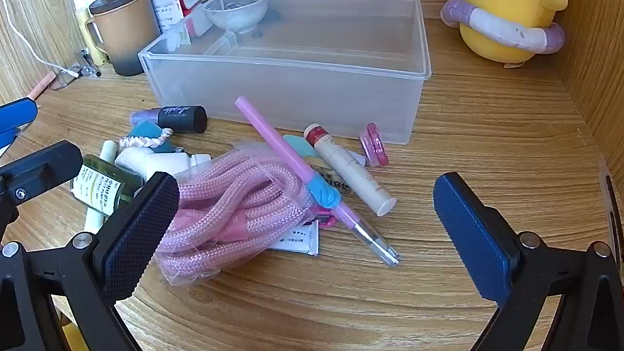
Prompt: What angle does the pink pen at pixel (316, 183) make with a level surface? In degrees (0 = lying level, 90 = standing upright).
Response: 23 degrees

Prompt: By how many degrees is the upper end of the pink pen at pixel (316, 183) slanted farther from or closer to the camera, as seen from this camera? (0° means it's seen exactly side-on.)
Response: Farther by 7 degrees

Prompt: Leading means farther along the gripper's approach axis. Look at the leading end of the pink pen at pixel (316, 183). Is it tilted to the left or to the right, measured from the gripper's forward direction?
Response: Left

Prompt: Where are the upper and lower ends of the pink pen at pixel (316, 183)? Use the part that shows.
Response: (237, 98) and (398, 264)

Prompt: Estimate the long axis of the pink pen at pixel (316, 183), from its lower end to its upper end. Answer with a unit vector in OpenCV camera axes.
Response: (-0.68, -0.72, 0.13)

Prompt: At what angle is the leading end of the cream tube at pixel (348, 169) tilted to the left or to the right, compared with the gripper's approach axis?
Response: Left by 35 degrees

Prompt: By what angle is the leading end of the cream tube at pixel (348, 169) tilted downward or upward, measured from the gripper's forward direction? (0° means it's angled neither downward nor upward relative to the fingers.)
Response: Up by 22 degrees

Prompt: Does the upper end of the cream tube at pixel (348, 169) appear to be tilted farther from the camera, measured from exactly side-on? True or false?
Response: True

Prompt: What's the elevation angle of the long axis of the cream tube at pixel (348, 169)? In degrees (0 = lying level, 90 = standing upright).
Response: 4 degrees

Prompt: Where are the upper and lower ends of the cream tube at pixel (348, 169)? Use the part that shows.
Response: (307, 127) and (389, 210)

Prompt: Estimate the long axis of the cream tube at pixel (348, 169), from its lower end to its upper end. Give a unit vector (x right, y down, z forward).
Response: (-0.56, -0.67, 0.49)

